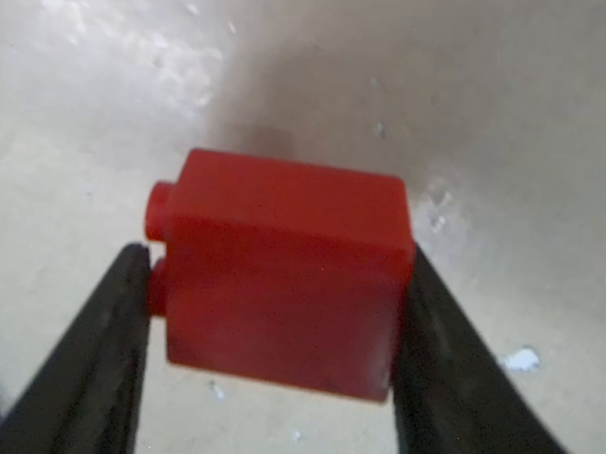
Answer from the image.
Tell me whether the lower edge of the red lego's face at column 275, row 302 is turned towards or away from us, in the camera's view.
Away
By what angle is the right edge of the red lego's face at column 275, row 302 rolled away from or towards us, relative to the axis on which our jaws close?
9° towards
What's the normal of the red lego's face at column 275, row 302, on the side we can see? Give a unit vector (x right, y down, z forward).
[-0.09, 0.64, -0.76]
